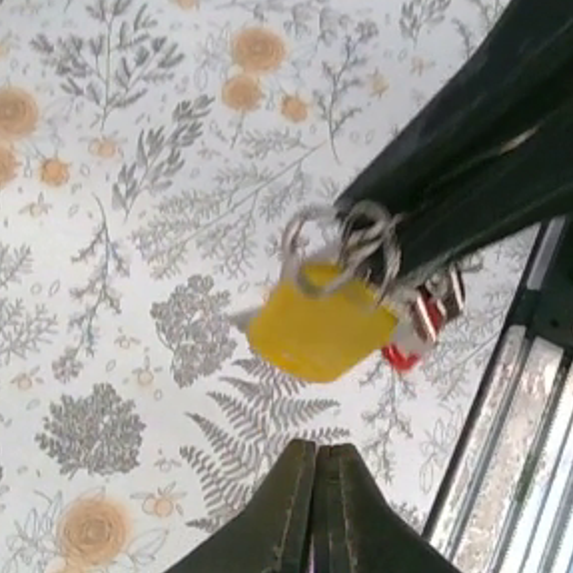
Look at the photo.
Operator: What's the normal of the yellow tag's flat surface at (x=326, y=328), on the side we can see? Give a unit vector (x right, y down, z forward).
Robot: (-0.24, 0.75, -0.62)
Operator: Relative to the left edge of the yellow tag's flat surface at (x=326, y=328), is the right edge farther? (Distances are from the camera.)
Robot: no
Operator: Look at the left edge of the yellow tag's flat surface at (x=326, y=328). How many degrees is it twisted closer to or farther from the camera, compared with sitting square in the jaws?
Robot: 12 deg farther
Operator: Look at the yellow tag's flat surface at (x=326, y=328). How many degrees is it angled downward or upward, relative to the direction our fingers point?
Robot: 5 deg down
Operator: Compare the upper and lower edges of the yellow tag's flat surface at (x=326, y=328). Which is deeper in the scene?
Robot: lower
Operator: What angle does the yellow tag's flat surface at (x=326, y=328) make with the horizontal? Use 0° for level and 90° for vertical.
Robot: 75 deg
